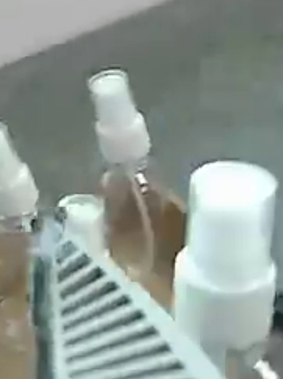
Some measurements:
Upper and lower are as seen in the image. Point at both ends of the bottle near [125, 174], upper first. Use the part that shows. [113, 69] and [138, 282]
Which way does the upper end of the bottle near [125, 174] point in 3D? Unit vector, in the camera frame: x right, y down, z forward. (-0.04, -0.58, -0.81)
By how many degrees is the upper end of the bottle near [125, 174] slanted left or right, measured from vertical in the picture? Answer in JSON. {"direction": "left", "degrees": 7}
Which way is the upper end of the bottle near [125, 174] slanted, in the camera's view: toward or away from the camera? toward
